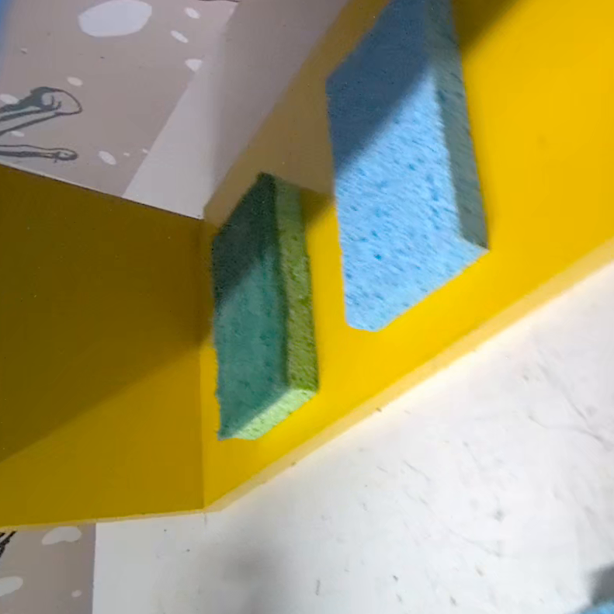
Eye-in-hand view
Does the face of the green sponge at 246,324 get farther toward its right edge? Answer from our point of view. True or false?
false
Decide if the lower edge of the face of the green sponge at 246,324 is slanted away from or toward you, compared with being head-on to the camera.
toward me
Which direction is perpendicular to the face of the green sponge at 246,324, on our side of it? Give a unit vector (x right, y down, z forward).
(-0.90, -0.16, -0.41)
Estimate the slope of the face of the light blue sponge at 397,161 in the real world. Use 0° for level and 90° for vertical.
0°
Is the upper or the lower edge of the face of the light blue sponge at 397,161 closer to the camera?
the lower edge
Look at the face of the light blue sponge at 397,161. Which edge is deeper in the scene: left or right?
the left edge
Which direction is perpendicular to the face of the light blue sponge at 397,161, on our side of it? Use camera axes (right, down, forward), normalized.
(-0.91, -0.15, -0.40)
